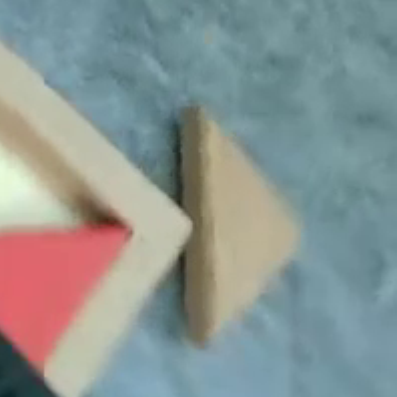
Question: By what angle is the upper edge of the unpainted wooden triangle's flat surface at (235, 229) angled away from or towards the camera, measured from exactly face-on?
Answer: 2° away

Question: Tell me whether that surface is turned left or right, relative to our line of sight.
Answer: right

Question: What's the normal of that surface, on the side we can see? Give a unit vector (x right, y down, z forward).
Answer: x=0.61, y=-0.05, z=-0.79

